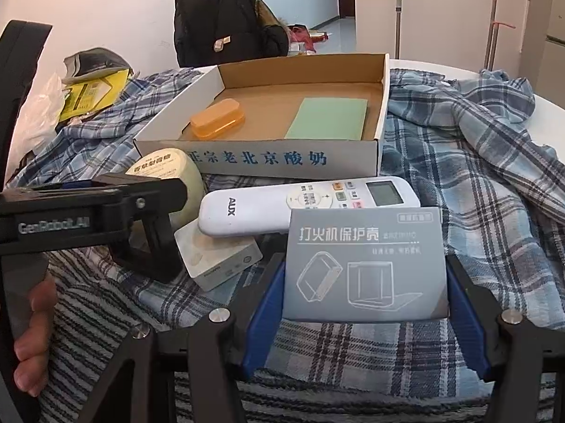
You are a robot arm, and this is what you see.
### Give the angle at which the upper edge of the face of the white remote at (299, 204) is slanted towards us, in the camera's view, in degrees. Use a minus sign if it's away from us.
-47

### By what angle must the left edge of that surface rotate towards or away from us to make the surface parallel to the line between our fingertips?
turn it away from us by 7 degrees

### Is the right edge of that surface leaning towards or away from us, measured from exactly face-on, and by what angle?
towards us by 1 degree

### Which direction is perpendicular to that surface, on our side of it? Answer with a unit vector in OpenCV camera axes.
[-0.05, -0.72, -0.70]

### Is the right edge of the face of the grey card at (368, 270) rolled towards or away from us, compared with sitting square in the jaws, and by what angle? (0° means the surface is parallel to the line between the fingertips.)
towards us by 1 degree

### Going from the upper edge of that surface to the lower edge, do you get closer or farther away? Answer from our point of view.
closer

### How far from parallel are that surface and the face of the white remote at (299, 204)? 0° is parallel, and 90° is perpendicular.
21 degrees

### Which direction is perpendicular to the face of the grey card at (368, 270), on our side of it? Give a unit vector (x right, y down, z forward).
[-0.25, -0.45, -0.86]

